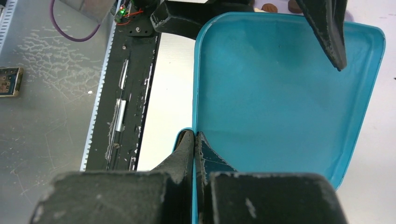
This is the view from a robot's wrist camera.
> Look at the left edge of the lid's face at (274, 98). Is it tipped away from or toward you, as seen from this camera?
Toward.
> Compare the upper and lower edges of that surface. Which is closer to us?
Upper.
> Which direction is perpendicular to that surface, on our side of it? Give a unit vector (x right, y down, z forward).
(0.29, 0.32, -0.90)
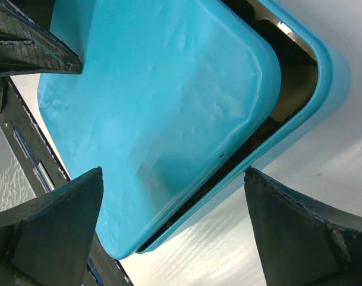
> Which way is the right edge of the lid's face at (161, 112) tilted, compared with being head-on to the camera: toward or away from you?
Toward.
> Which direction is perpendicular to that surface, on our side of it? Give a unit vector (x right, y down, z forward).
(-0.67, 0.07, -0.74)
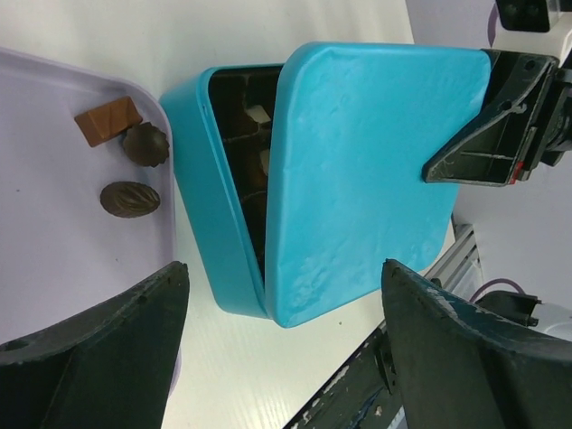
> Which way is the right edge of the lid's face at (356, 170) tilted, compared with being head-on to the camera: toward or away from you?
Away.
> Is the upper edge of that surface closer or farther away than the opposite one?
Closer.
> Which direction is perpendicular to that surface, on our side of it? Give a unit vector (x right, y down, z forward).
(0.57, 0.40, -0.72)
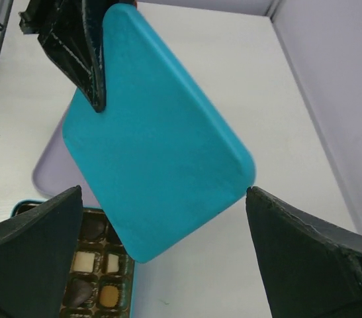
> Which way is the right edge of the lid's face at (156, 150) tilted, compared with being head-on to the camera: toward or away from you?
Toward.
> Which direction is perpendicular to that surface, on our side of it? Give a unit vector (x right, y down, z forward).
(-0.63, 0.23, -0.74)
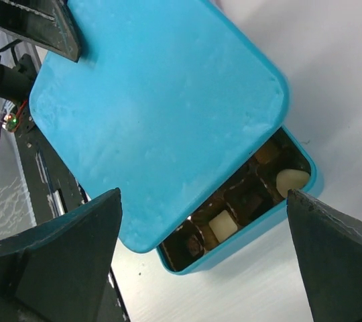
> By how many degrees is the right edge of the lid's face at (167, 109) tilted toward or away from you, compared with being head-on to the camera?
36° toward.
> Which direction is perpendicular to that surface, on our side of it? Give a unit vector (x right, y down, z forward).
(-0.55, 0.11, -0.83)
